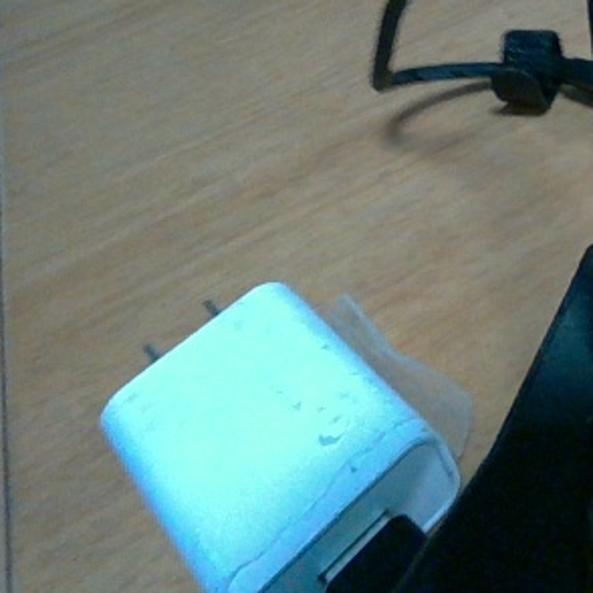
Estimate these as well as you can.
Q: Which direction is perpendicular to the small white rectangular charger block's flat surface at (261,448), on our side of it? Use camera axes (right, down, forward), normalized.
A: (-0.36, -0.64, -0.68)
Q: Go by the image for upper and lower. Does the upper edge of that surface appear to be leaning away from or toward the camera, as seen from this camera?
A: away from the camera
